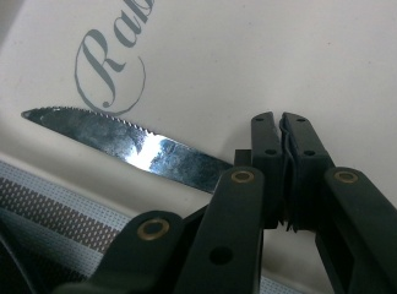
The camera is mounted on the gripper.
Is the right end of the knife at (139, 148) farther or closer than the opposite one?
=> closer
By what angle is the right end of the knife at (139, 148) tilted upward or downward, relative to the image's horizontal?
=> 21 degrees down
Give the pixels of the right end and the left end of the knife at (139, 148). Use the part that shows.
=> (225, 182) and (27, 104)
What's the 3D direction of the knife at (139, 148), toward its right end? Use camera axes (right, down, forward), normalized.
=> (0.91, 0.37, -0.20)
